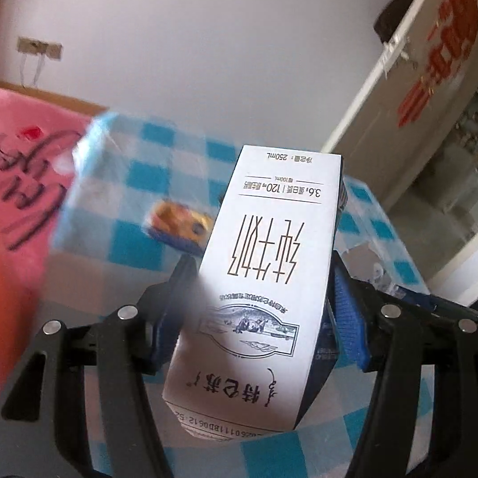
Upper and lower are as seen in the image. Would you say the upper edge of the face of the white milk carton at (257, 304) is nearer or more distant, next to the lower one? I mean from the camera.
more distant
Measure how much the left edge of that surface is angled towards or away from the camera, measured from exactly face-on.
7° away
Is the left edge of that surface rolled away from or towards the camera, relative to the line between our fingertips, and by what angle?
8° away
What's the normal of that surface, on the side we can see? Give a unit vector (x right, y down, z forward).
(-0.18, -0.40, -0.90)
